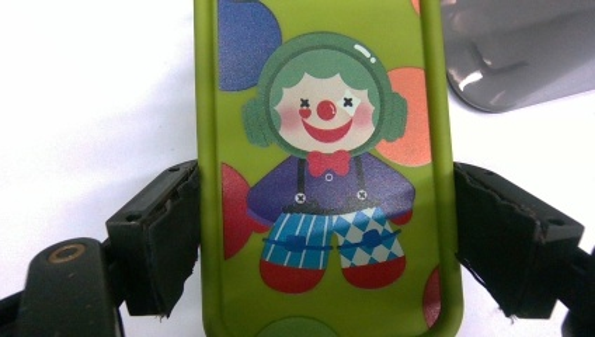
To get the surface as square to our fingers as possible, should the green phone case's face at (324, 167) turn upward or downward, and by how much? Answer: Turn it down by 21°.
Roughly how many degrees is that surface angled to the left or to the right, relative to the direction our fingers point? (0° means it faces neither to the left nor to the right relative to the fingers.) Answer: Right by 4°.
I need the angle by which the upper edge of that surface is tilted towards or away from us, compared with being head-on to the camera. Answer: Away by 4°.
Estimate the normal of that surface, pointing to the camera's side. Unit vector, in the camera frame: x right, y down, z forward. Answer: x=0.06, y=-0.07, z=-1.00
